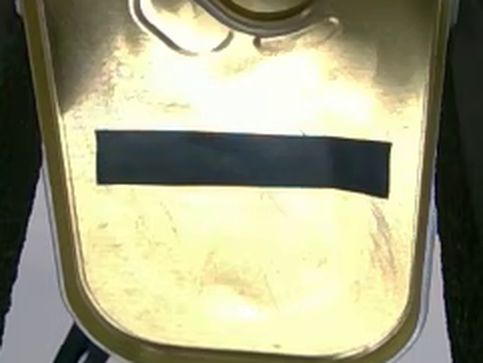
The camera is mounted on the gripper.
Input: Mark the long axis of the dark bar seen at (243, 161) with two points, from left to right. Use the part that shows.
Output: (94, 156) and (389, 164)
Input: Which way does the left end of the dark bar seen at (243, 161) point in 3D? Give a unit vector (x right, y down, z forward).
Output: [-0.99, -0.04, 0.09]
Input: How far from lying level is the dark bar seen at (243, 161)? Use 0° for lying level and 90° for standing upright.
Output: 0°
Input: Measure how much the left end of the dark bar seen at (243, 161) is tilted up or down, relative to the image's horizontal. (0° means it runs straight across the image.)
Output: 2° up
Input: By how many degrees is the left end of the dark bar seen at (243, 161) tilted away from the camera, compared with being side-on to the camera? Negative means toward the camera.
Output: 5
